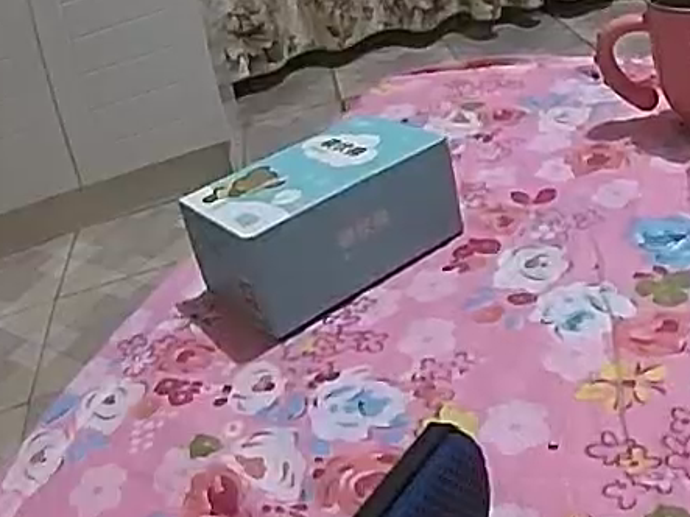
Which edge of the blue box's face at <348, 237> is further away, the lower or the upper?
lower
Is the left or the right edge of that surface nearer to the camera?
left
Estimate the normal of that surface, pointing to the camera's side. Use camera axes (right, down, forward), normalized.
x=0.53, y=0.21, z=-0.82
